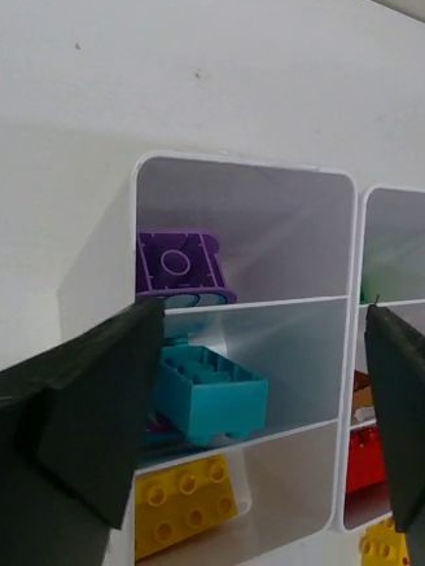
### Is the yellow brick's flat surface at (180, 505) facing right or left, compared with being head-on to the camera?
right

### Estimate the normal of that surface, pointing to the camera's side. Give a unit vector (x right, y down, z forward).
[0.41, -0.37, -0.83]

